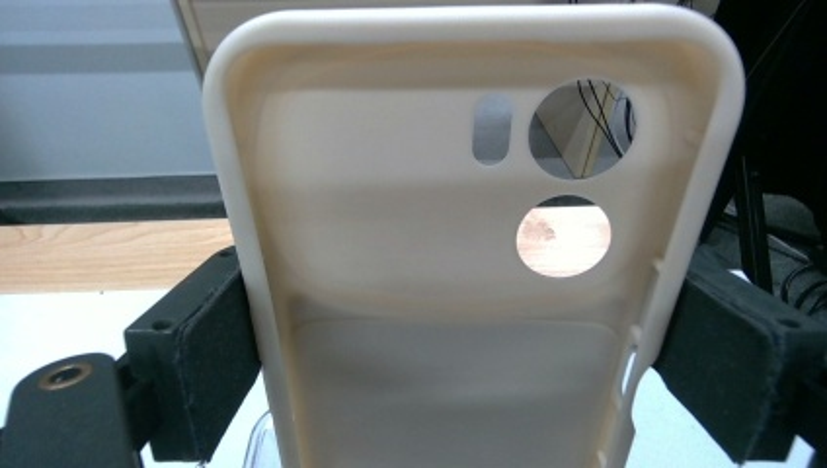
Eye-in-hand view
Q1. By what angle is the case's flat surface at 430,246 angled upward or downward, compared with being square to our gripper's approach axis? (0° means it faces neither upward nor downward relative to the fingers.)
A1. down by 8 degrees

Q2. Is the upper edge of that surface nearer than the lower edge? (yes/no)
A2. yes

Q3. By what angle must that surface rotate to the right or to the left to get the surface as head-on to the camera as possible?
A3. turn it left by 2 degrees

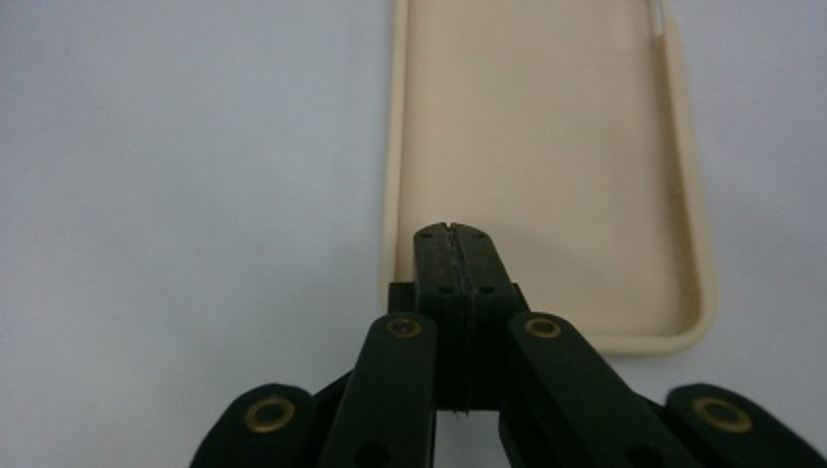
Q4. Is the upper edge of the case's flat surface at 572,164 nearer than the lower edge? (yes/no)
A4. no

